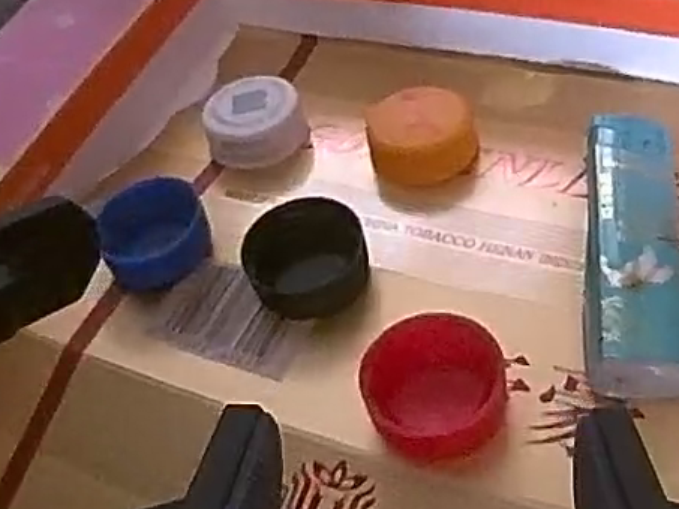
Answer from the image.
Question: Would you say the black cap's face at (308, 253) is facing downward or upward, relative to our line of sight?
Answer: Up.

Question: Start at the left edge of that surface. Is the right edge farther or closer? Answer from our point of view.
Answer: Closer.

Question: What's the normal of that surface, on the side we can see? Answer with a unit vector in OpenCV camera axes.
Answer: x=-0.20, y=-0.43, z=-0.88

